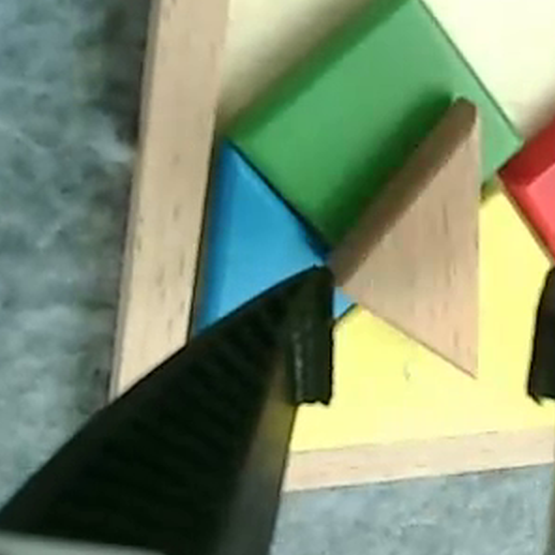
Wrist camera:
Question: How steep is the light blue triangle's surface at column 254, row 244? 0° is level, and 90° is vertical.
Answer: 1 degree

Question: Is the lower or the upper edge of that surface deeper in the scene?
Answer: lower

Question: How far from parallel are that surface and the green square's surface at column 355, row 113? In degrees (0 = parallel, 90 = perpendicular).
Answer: 1 degree

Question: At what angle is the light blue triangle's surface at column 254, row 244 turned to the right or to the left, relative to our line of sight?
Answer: 17 degrees right

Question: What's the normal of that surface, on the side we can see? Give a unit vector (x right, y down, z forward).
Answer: (0.28, 0.46, -0.84)

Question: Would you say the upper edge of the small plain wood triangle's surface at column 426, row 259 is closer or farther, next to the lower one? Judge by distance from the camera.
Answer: closer

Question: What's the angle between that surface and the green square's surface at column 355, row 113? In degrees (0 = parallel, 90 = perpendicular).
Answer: 5 degrees

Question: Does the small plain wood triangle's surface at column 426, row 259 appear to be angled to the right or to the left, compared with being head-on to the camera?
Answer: right

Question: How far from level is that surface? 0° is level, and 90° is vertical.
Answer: 5 degrees

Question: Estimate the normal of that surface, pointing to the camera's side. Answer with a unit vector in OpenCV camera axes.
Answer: (0.36, 0.42, -0.83)

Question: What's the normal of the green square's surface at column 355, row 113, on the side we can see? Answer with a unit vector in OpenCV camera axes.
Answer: (0.28, 0.44, -0.86)

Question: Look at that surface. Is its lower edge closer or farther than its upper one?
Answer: farther

